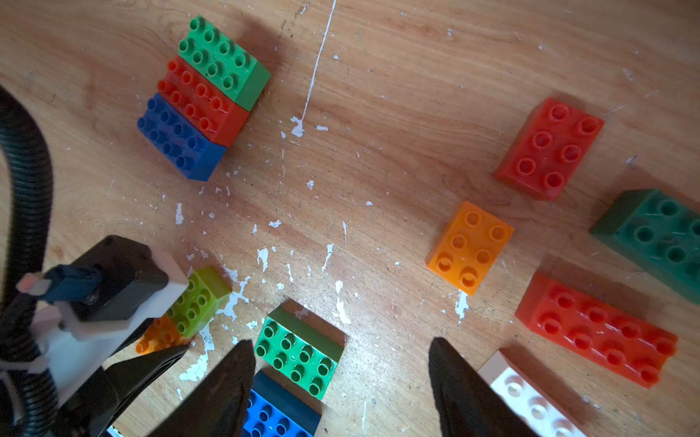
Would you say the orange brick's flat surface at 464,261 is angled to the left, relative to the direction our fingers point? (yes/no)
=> yes
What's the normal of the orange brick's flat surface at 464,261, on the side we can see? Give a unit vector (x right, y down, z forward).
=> [-0.22, -0.01, -0.98]
